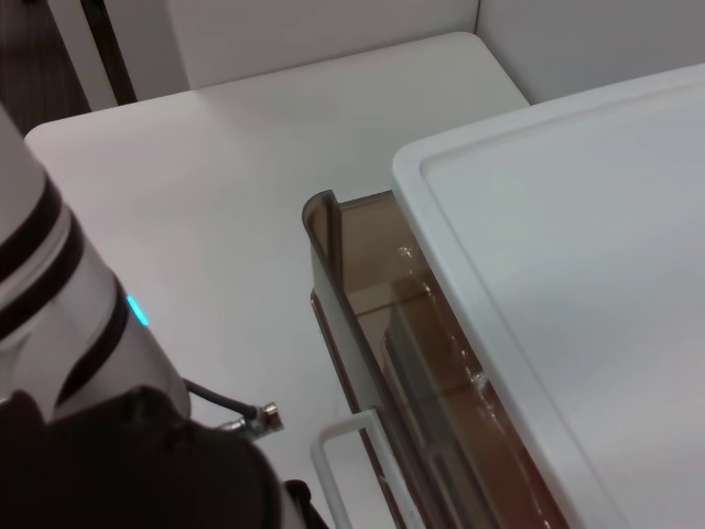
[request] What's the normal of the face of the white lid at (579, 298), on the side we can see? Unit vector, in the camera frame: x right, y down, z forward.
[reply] (0.03, -0.59, -0.81)
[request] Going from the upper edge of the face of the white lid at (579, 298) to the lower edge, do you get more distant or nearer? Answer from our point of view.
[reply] nearer
